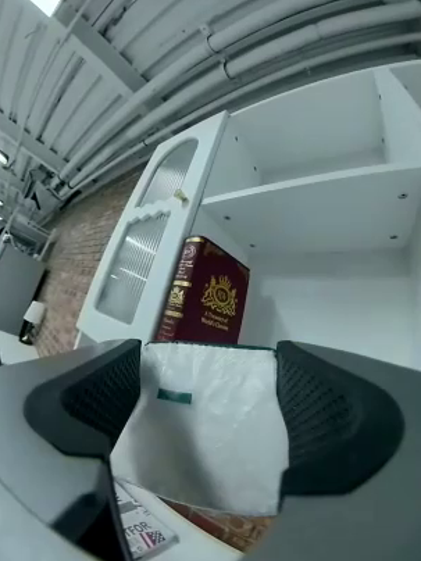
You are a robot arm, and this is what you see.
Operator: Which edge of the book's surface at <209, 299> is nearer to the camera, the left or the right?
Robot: The left edge.
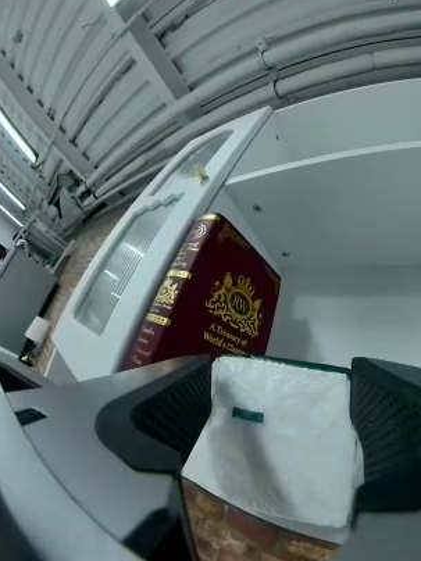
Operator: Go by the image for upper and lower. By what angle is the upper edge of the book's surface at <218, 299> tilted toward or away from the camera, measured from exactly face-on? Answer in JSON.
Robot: {"direction": "none", "degrees": 0}
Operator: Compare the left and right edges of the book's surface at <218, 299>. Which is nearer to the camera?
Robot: The left edge.
